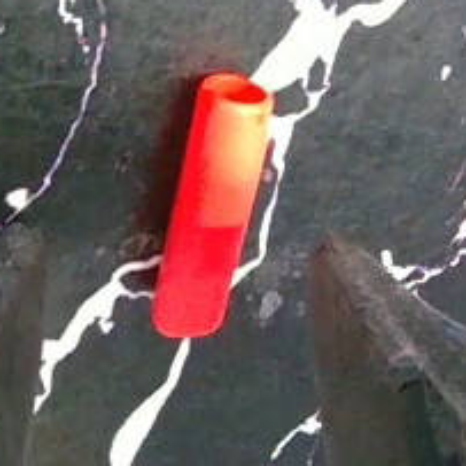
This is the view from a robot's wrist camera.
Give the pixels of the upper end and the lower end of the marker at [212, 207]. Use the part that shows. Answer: [241, 76] and [181, 339]
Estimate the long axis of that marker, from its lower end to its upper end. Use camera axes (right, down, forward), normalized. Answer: [0.20, -0.83, -0.52]
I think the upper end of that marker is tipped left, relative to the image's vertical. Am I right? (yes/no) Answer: No
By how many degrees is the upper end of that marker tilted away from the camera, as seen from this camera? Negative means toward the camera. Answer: -31
